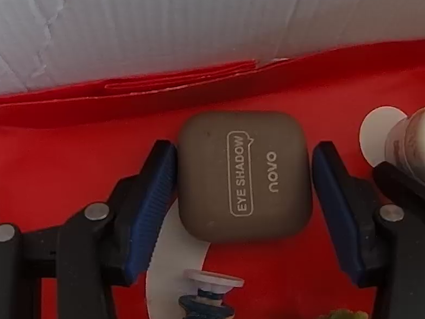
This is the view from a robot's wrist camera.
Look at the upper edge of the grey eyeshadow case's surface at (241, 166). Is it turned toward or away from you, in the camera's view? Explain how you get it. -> Normal (right, down, forward): (-0.03, -0.28, -0.96)
Result: Away.
